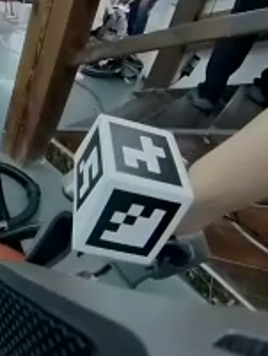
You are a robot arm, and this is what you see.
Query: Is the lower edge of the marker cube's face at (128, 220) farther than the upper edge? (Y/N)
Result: Y
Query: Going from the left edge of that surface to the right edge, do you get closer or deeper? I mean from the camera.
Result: Deeper.
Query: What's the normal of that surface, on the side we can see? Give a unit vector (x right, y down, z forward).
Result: (0.27, 0.52, -0.81)
